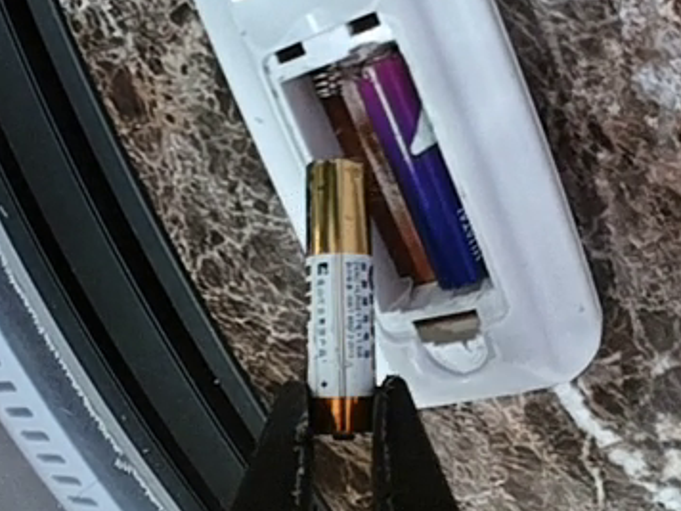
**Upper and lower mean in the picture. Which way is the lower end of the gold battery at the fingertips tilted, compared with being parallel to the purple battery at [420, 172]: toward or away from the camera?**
toward the camera

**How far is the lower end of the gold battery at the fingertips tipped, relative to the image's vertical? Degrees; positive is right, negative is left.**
2

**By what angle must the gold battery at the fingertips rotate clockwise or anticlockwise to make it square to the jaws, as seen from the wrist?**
turn it clockwise by 2 degrees

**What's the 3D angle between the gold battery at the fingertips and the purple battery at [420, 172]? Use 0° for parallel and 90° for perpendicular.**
27 degrees

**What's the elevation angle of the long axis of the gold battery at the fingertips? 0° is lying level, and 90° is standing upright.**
24 degrees

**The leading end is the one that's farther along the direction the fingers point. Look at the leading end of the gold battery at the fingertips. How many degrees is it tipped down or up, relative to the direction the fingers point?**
up by 52 degrees

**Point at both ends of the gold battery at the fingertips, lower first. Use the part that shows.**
[344, 435] and [336, 159]

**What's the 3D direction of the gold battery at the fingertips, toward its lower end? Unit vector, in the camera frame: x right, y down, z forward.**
[0.03, 1.00, 0.06]

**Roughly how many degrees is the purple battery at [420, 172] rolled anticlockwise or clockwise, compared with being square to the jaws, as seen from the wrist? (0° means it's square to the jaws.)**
anticlockwise by 24 degrees

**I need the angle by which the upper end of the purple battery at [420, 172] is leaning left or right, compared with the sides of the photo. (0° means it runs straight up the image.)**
left by 22 degrees

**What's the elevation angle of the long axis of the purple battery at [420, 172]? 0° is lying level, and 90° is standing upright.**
1 degree

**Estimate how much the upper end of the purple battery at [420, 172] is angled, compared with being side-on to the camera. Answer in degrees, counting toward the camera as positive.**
16

